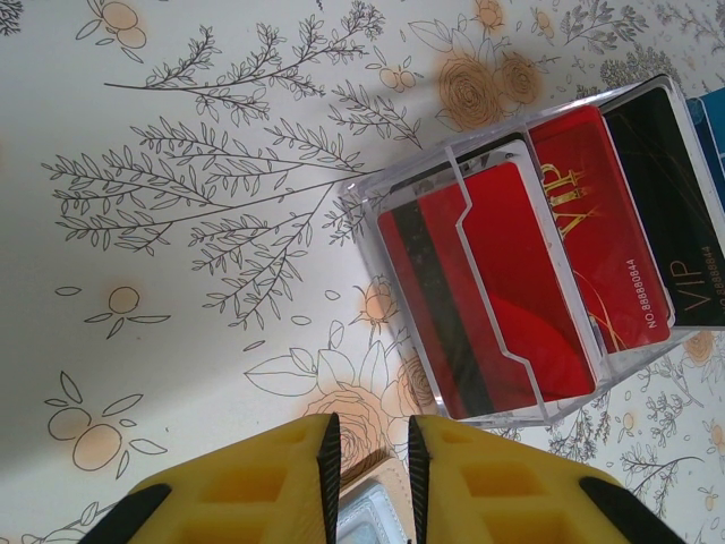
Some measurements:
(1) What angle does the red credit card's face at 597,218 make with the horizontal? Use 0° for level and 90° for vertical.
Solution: 44°
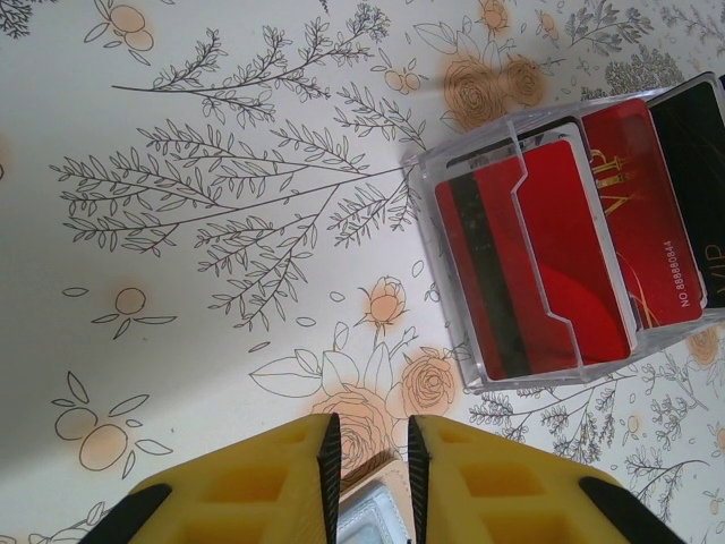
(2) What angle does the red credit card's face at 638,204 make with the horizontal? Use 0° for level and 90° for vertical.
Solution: 48°
